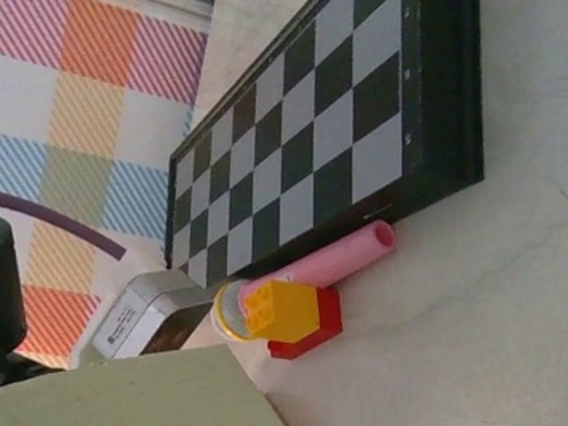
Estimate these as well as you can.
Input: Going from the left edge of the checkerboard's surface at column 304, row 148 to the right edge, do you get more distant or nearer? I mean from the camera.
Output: Nearer
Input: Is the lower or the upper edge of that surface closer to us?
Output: Lower
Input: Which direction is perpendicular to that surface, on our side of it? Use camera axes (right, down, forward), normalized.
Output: (-0.84, -0.21, -0.50)
